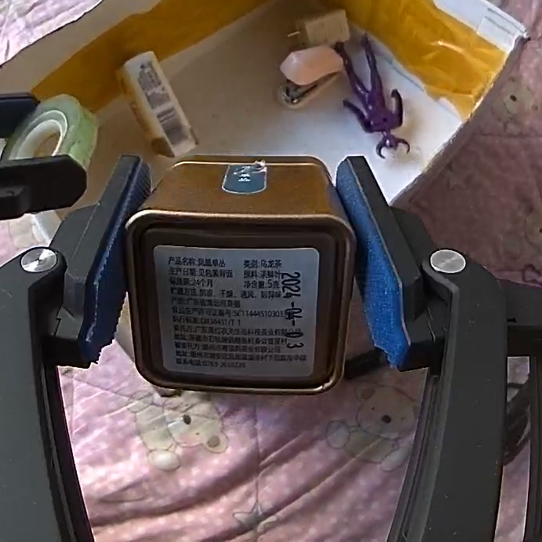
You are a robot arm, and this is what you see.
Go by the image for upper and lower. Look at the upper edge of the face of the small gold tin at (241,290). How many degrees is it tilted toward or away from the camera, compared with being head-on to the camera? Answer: 22 deg toward
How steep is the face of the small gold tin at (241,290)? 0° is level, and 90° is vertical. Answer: 34 deg
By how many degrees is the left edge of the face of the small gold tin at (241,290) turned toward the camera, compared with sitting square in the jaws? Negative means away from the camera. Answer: -3
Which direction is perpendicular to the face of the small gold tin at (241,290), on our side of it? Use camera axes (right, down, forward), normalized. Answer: x=0.03, y=0.34, z=-0.94
